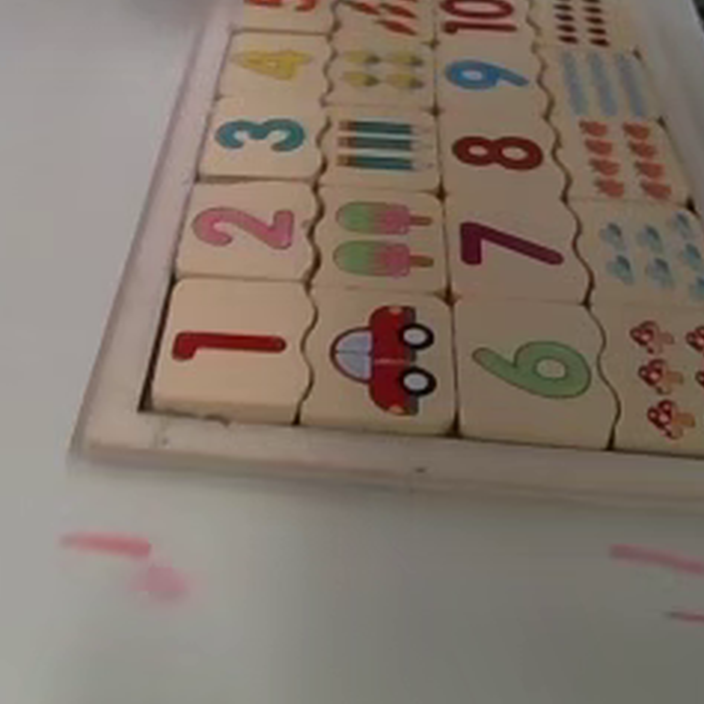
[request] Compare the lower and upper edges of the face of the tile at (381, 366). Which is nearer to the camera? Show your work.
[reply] Normal (right, down, forward): (0.06, -0.72, -0.69)
Result: the lower edge
